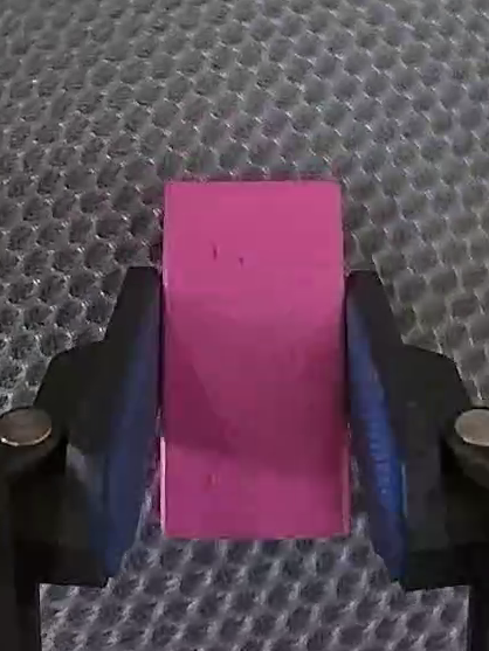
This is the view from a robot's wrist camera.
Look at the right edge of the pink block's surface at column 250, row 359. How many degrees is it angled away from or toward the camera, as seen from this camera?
4 degrees toward the camera
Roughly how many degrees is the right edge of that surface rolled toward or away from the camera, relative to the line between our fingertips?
4 degrees toward the camera
